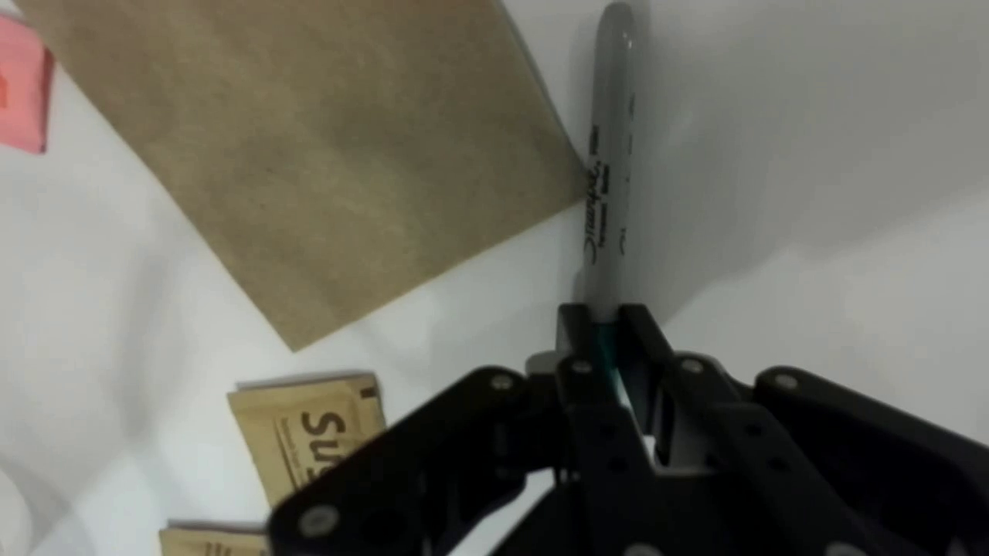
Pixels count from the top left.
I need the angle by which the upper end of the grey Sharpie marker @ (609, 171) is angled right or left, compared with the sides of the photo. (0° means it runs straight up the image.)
Right by 3°.
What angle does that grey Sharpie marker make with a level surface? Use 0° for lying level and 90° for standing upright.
5°.
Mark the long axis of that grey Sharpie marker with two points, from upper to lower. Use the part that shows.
(619, 1) and (600, 324)
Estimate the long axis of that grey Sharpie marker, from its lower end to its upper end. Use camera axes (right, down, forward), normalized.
[0.01, -0.97, -0.25]
